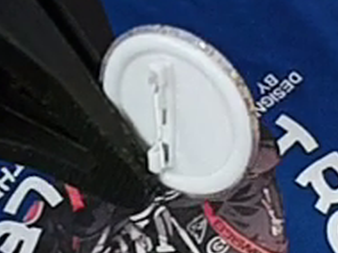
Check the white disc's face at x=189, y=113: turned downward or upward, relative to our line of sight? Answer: down
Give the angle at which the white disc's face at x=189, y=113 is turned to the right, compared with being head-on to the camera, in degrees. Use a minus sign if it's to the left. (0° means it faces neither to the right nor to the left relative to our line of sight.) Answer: -35
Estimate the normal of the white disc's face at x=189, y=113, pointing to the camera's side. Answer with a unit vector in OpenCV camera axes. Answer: (-0.55, 0.44, -0.71)
